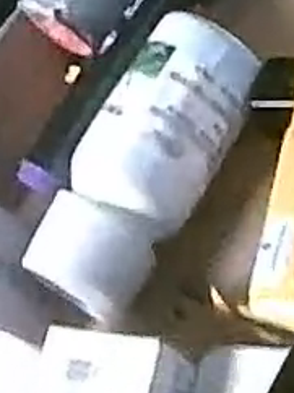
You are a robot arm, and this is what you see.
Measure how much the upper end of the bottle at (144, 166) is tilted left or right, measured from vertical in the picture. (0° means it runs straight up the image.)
29 degrees right
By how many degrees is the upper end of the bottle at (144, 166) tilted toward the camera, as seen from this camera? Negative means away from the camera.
-6
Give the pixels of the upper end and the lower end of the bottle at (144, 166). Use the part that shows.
(223, 29) and (70, 306)
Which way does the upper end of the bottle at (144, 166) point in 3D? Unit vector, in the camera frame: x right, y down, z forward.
[0.50, -0.86, 0.08]
